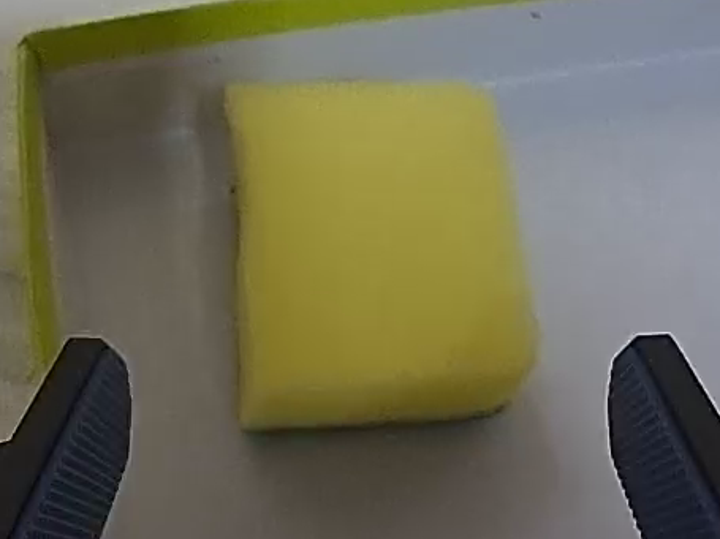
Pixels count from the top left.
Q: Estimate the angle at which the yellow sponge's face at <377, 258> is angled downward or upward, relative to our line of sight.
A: up by 28 deg
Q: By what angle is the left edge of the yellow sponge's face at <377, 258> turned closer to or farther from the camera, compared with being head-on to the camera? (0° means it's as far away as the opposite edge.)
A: closer by 6 deg
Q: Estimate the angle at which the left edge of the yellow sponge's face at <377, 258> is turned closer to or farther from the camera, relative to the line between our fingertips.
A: closer by 4 deg
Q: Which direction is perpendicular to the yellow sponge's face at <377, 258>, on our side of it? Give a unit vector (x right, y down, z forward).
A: (0.08, -0.45, -0.89)
